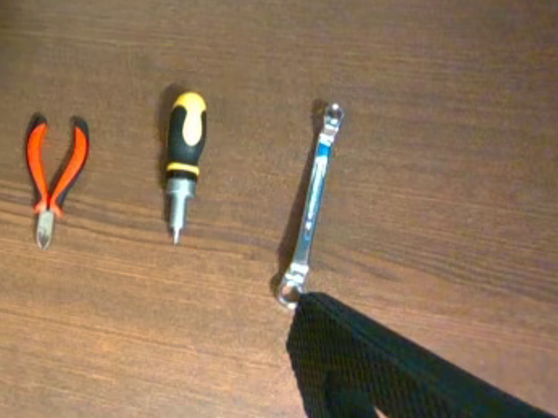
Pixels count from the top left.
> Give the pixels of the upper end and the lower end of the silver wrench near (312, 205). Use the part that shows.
(334, 103) and (290, 308)
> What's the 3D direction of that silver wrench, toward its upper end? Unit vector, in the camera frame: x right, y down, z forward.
(0.23, -0.92, 0.32)
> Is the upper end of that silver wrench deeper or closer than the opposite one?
deeper
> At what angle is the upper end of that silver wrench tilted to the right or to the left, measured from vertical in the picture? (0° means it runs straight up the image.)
12 degrees right
